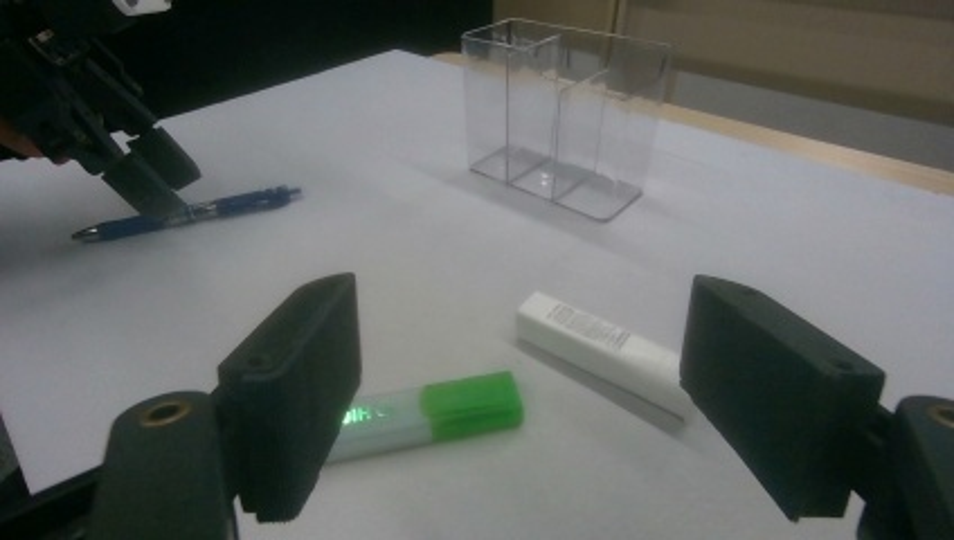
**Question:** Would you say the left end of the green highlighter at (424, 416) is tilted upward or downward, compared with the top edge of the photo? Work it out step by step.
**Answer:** Ends: left (324, 435); right (519, 398)
Result: Down.

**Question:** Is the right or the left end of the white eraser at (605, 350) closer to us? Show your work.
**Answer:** Ends: right (700, 397); left (519, 308)
Axis, left to right (right, down, forward): [0.76, 0.36, -0.54]
Result: Right.

